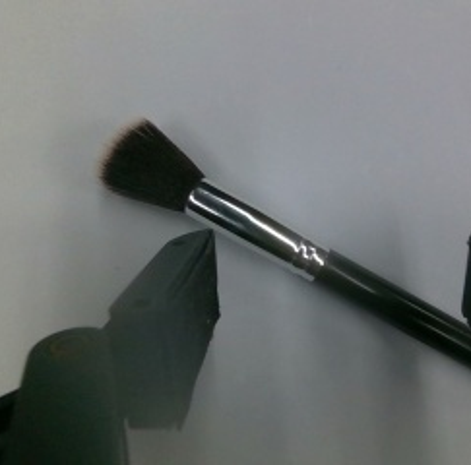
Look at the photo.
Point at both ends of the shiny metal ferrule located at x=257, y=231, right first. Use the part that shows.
x=322, y=266 and x=189, y=195

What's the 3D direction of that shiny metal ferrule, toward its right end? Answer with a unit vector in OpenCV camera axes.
x=0.87, y=0.47, z=-0.15

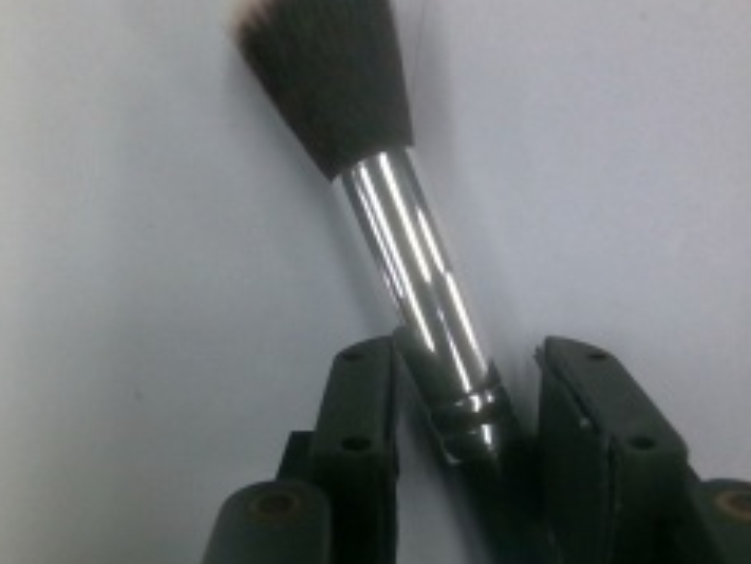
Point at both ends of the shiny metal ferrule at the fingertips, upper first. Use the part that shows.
x=375, y=155 and x=484, y=457

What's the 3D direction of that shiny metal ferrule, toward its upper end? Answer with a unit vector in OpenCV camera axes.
x=-0.33, y=-0.94, z=0.11

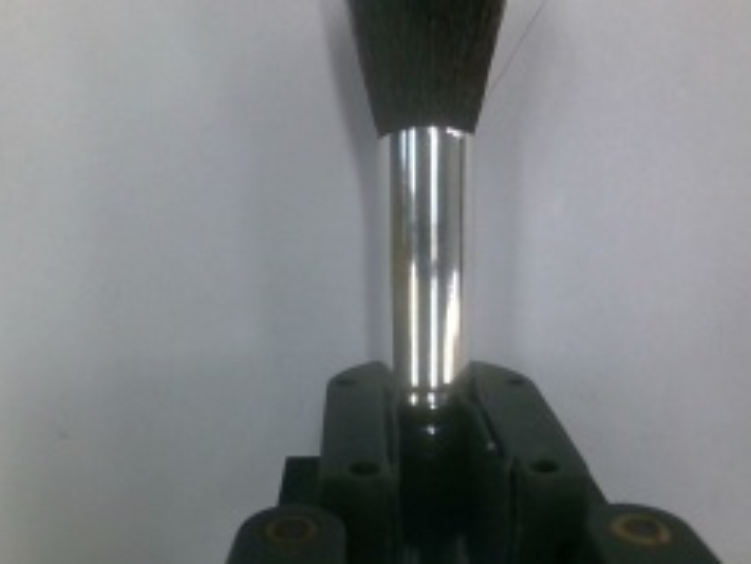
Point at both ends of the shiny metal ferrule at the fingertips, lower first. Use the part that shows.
x=427, y=407 and x=428, y=127

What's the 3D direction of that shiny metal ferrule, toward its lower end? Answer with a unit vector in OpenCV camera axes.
x=0.01, y=1.00, z=0.02

